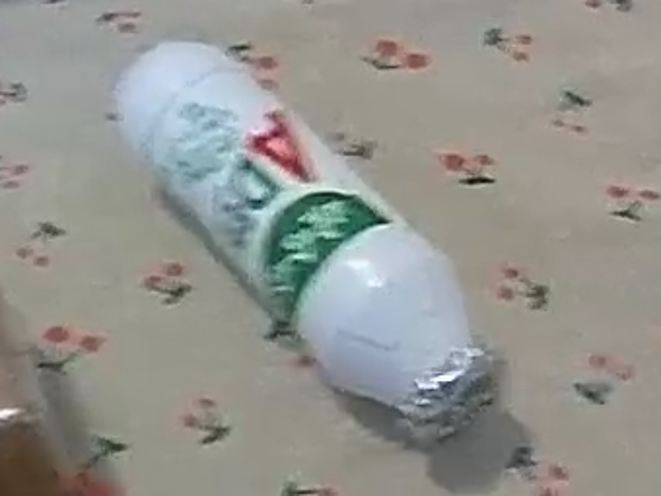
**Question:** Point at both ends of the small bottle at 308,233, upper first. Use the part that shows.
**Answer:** 137,56 and 466,421

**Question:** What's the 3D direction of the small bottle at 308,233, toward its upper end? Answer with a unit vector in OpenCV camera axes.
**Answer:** [-0.60, -0.66, 0.45]

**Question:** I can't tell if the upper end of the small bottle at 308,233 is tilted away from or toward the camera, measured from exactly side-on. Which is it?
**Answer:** Away from the camera.

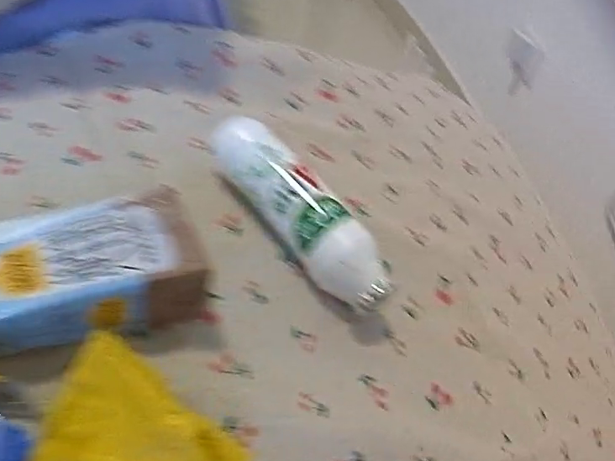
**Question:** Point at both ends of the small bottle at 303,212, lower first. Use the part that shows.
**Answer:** 376,307 and 219,125

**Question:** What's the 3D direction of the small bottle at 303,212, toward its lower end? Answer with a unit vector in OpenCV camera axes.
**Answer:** [0.63, 0.72, -0.30]

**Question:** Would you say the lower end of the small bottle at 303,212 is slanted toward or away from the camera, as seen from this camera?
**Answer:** Toward the camera.

